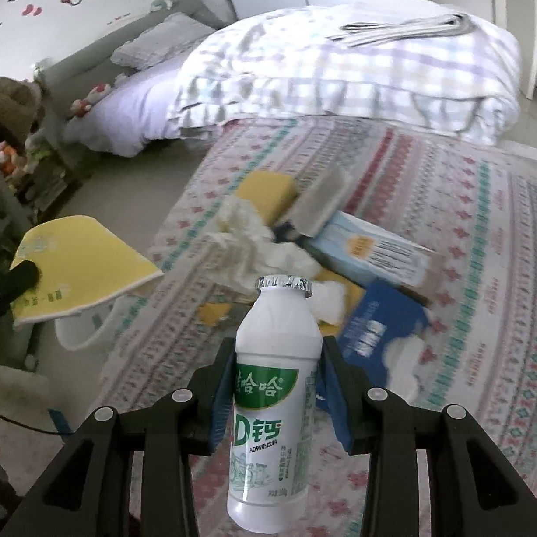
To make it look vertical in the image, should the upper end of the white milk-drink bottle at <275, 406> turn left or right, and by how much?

Turn it left by 5 degrees.

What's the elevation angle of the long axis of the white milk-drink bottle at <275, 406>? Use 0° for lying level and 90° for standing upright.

14 degrees.

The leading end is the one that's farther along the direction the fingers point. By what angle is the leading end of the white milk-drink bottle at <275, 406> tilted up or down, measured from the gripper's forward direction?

Up by 60 degrees.

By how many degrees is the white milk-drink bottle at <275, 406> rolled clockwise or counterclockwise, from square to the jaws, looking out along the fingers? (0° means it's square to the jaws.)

Clockwise by 5 degrees.

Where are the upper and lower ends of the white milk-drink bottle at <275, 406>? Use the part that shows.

<285, 275> and <265, 533>

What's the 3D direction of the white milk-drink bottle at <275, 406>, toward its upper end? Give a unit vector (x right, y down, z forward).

(0.09, -0.96, 0.28)

